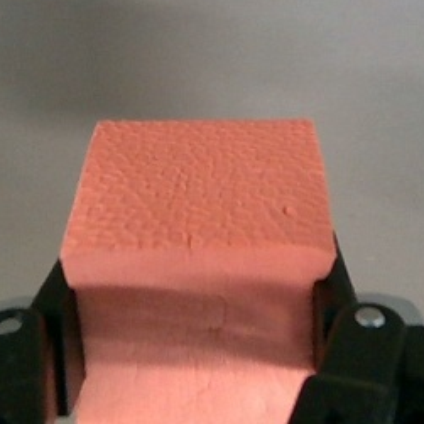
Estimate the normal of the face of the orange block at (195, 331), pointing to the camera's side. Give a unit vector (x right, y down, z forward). (-0.03, 0.45, -0.89)
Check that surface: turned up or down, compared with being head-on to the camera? down
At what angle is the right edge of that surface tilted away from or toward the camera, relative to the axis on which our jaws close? 1° away
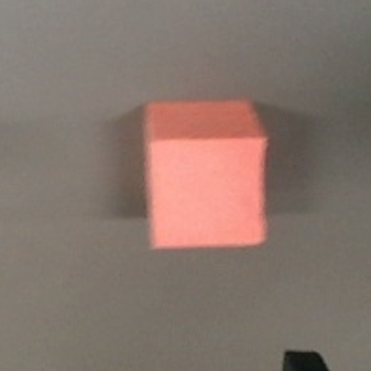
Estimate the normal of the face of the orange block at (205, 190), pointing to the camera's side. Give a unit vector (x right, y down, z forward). (0.08, 0.37, -0.93)
